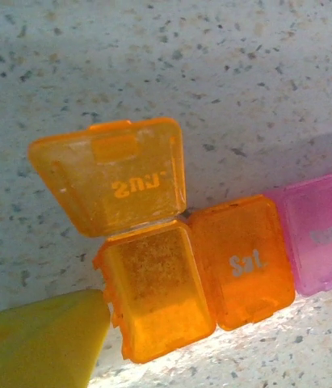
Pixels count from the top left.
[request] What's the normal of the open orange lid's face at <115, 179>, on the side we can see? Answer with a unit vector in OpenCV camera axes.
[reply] x=0.10, y=0.61, z=-0.79
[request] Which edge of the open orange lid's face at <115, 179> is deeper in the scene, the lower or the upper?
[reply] lower
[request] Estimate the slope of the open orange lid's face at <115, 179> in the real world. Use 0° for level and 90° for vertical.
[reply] 36°
